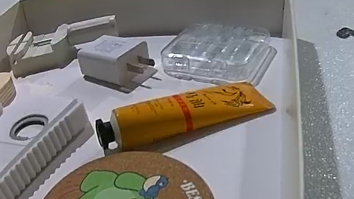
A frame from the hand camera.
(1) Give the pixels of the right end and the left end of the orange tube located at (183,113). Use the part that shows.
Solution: (270,91) and (98,138)
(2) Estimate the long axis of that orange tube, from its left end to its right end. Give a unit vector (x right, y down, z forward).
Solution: [0.91, -0.22, 0.36]
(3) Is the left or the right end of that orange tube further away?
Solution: The right end.
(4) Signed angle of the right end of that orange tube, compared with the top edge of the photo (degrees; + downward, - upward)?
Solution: -15
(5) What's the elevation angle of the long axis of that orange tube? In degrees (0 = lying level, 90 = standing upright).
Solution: 7°.
